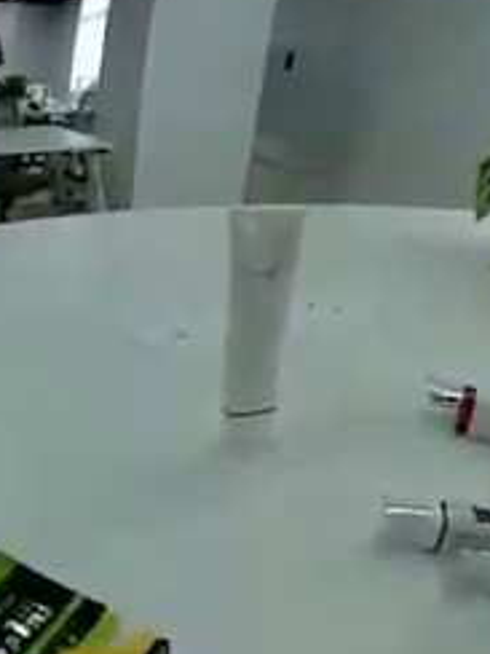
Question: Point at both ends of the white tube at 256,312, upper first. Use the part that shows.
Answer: 268,206 and 247,418

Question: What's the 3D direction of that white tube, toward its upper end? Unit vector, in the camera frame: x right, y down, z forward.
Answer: (0.08, -0.92, -0.38)

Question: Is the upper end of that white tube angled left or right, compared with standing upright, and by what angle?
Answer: 1° left.

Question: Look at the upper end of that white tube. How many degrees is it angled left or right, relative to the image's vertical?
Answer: 6° right.

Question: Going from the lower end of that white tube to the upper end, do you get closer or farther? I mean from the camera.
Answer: Closer.

